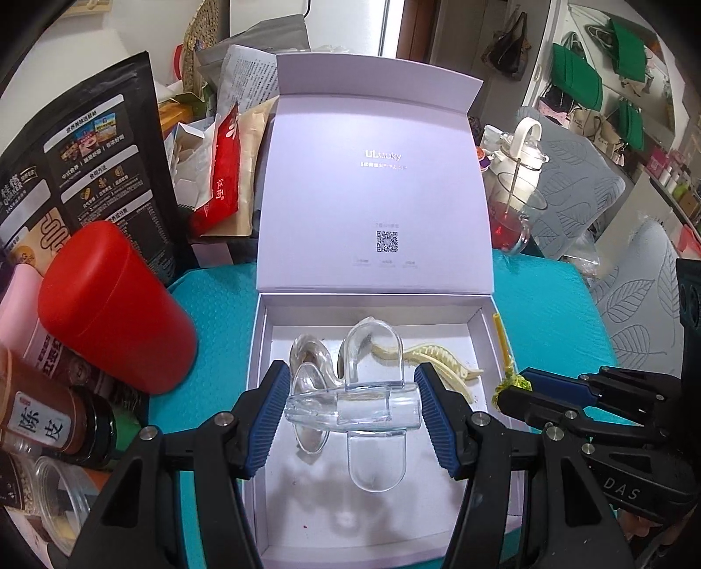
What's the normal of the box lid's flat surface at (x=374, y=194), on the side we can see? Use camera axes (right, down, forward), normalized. x=0.10, y=-0.10, z=-0.99
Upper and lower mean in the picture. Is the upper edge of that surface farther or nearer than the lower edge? Farther.
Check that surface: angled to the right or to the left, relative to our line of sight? To the right.
